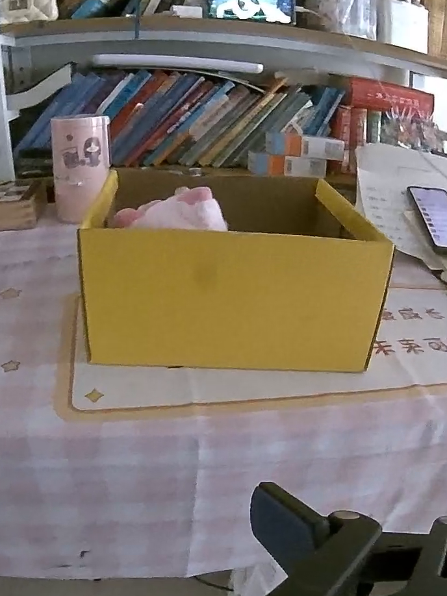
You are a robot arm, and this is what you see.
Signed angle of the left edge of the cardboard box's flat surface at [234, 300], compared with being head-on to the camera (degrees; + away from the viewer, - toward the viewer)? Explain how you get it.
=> Normal (right, down, forward): [0.08, 0.46, -0.88]
Result: -7
